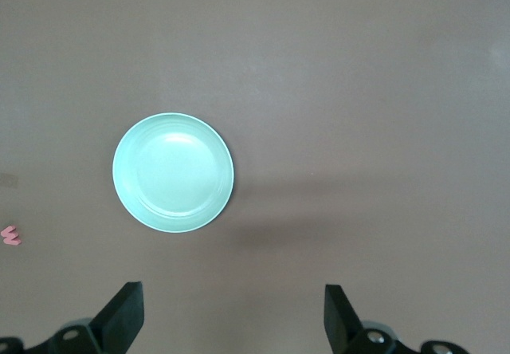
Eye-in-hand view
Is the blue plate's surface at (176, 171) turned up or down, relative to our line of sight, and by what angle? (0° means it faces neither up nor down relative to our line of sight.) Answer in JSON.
{"direction": "down", "degrees": 8}
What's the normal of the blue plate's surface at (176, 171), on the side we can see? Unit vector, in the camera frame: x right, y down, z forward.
(-0.02, 0.15, -0.99)
